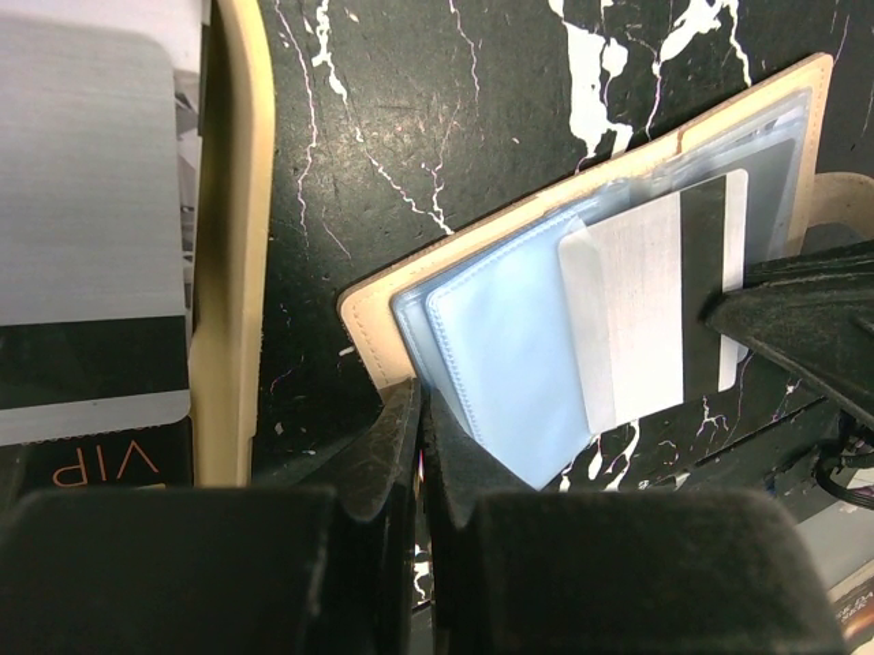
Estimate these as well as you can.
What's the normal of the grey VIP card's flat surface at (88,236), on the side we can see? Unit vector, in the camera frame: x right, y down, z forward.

x=0.44, y=0.46, z=-0.77

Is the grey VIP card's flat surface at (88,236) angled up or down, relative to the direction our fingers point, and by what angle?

Up by 19°

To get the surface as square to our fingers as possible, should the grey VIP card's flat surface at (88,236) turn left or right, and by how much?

Turn it left by 27°

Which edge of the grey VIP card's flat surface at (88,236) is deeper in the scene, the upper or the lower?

The lower edge

